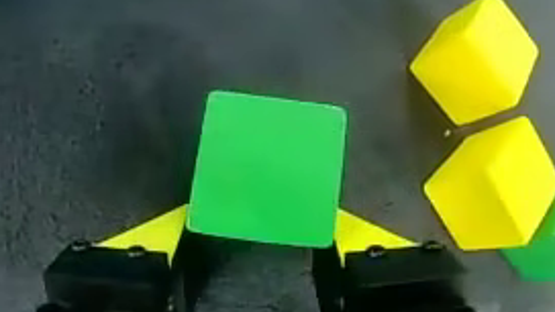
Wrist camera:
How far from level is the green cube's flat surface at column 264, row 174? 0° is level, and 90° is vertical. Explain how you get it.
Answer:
Normal (right, down, forward): [0.11, -0.04, -0.99]
Up: [0.34, -0.15, -0.93]
Result: 15 degrees.
